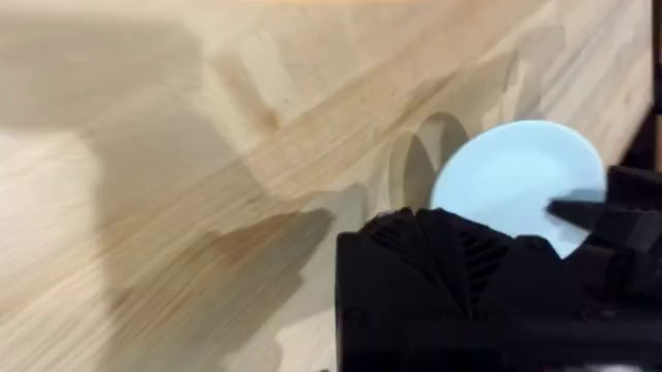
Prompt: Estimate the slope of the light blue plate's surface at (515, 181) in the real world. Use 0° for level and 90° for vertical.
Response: 36 degrees

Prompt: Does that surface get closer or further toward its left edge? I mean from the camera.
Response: Closer

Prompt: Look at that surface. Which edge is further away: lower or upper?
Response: Lower

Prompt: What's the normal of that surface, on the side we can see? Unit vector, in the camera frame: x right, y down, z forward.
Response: [0.08, 0.36, -0.93]

